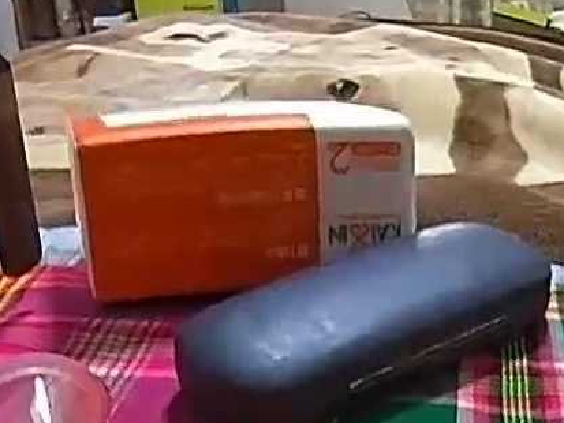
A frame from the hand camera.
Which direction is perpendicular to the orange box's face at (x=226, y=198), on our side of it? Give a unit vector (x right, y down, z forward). [0.26, 0.18, -0.95]
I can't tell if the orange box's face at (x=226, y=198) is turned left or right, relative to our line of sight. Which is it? Right
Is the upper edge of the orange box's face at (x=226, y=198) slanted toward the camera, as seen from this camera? Yep
